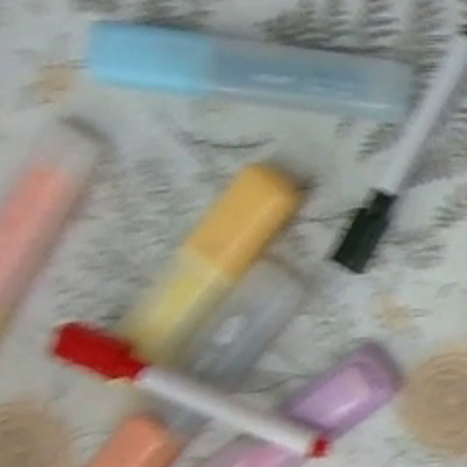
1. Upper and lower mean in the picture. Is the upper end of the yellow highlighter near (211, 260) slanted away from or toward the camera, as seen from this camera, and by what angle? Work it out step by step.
Ends: upper (280, 171); lower (138, 355)
Axis, lower to upper (right, down, forward): [0.55, -0.78, -0.31]
Result: 20° toward the camera.
